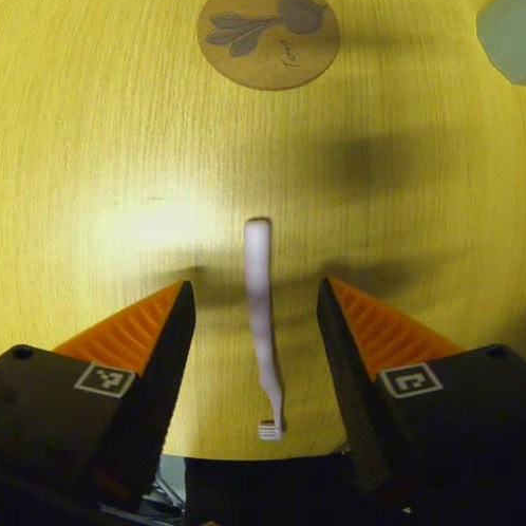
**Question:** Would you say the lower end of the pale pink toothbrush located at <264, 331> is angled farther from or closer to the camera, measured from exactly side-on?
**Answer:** farther

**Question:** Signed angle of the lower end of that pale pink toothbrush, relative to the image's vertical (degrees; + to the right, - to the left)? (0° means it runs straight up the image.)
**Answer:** 8

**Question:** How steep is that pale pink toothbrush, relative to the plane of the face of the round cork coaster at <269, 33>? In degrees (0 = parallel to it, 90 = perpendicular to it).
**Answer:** 2°

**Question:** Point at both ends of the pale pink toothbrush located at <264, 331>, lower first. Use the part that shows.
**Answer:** <279, 440> and <250, 218>

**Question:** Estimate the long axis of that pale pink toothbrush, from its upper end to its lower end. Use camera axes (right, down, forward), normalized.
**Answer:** (0.10, 0.96, 0.26)

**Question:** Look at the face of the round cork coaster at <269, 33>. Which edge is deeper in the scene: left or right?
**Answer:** right

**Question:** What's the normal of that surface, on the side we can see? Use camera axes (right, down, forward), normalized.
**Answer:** (0.12, 0.22, -0.97)

